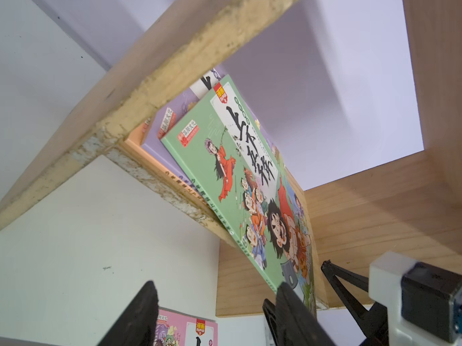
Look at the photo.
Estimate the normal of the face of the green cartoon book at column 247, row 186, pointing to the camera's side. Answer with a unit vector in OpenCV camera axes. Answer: (0.84, -0.29, -0.45)
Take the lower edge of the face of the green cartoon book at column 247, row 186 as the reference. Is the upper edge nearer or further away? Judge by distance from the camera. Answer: Further away.
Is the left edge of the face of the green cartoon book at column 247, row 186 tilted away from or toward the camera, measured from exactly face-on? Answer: Toward the camera.
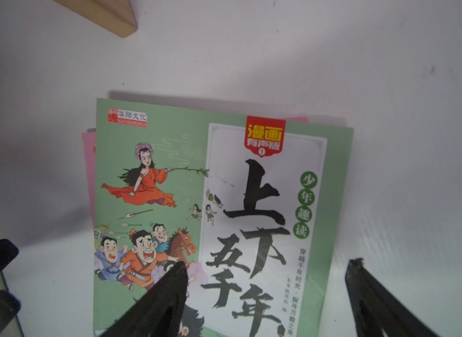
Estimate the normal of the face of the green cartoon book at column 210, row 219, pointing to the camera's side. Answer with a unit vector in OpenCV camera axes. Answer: (-0.36, 0.12, -0.92)
